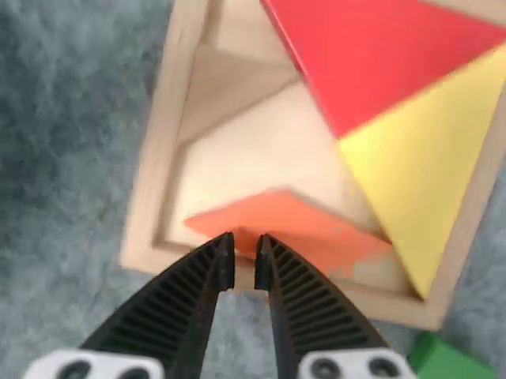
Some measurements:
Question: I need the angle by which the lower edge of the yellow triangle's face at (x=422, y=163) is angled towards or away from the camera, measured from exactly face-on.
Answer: 7 deg away.

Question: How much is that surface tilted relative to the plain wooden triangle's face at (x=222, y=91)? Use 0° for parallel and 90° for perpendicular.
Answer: 3 deg.

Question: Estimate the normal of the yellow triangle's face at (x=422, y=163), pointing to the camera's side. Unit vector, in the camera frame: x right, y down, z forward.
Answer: (0.04, 0.17, -0.98)

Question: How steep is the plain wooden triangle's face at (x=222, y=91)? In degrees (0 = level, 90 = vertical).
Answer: 2 deg.

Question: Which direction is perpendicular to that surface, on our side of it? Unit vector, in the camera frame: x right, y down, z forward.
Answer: (0.09, 0.16, -0.98)

